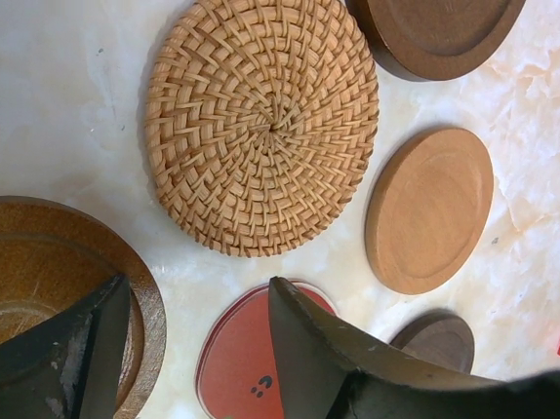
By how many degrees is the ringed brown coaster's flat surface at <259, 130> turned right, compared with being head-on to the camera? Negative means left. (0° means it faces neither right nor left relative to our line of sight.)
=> 33
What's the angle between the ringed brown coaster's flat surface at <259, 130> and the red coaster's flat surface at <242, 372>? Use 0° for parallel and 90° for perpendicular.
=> 0°
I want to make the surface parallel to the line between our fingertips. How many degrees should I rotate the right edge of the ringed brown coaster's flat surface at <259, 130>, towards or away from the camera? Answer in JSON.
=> {"turn": "towards", "degrees": 25}
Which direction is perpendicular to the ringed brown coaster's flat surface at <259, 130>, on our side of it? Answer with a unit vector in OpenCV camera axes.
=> (0.58, 0.23, -0.78)
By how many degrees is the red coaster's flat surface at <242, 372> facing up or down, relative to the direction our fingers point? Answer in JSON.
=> {"direction": "up", "degrees": 32}
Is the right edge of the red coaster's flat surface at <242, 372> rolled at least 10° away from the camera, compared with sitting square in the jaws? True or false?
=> true
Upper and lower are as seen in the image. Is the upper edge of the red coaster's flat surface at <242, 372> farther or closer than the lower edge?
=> closer
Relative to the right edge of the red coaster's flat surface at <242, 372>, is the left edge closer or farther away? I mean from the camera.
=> closer
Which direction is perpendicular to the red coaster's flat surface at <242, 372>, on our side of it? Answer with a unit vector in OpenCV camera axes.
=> (0.58, 0.23, -0.78)
